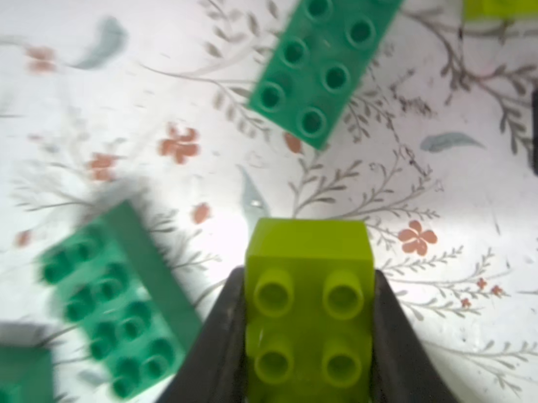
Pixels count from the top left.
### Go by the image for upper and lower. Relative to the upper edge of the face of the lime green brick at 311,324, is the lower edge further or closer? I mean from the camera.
further

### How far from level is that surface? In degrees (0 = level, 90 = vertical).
5°

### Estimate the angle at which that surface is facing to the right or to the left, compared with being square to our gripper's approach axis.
1° right

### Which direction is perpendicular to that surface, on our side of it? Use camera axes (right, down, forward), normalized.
[-0.11, 0.28, -0.95]

